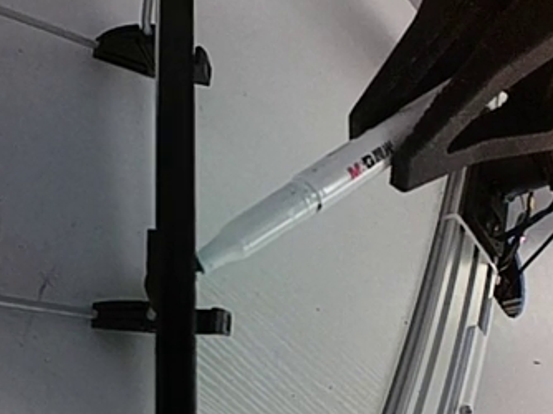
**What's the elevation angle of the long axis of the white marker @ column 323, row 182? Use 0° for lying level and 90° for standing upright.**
21 degrees

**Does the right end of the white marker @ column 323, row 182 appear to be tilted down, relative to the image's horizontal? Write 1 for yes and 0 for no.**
0

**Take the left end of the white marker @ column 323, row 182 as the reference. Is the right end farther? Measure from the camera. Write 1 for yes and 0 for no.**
1

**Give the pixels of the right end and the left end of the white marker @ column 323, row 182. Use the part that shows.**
column 446, row 94 and column 200, row 269

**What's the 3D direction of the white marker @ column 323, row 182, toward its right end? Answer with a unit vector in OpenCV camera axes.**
[0.74, -0.52, 0.43]

